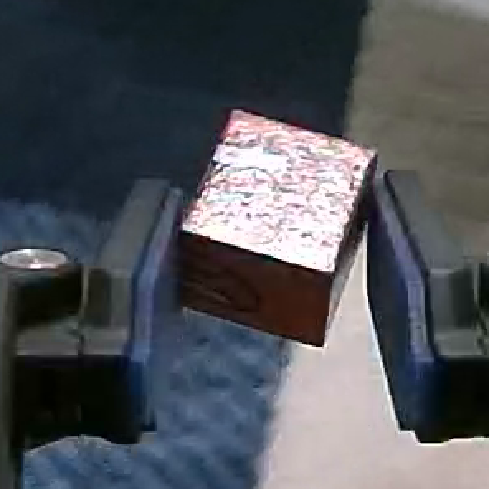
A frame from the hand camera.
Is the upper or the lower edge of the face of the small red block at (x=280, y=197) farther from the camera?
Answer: upper
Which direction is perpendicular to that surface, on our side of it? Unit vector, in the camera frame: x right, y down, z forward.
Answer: [0.00, -0.61, -0.80]
